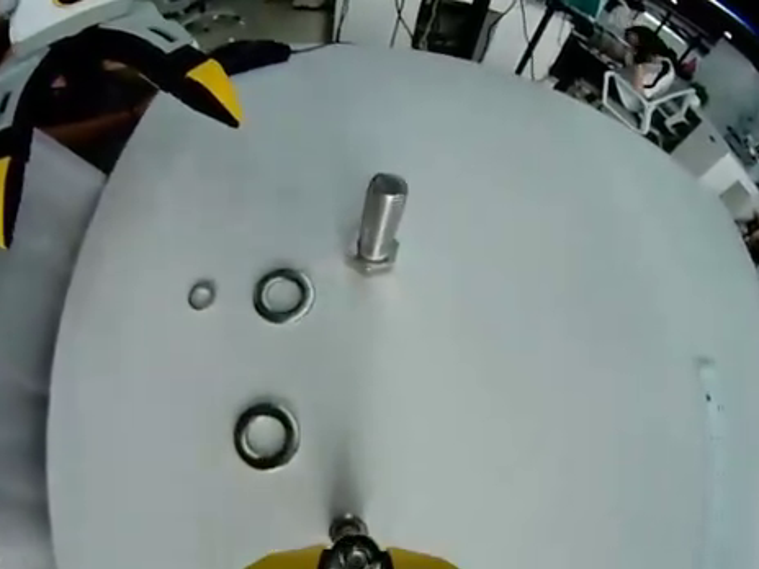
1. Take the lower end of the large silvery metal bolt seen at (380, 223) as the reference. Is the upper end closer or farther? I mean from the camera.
closer
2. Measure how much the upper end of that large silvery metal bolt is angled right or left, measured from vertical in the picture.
right by 10°
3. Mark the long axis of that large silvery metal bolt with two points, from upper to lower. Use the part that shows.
(389, 174) and (372, 273)
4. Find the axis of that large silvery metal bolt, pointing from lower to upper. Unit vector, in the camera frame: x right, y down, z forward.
x=0.12, y=-0.53, z=-0.84
